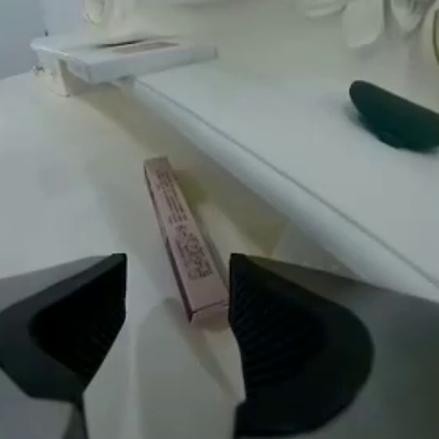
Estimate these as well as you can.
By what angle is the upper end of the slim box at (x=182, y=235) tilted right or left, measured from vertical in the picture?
22 degrees left

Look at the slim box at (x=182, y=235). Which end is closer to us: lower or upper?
Lower

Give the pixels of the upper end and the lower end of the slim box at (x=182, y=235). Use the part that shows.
(x=152, y=157) and (x=216, y=317)

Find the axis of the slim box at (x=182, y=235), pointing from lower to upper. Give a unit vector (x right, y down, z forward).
x=-0.42, y=-0.73, z=0.54

